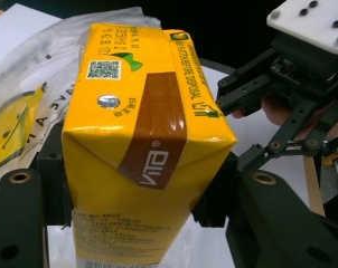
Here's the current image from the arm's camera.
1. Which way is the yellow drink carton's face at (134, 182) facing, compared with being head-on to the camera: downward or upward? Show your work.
Normal (right, down, forward): x=0.16, y=0.66, z=-0.74
Result: Down
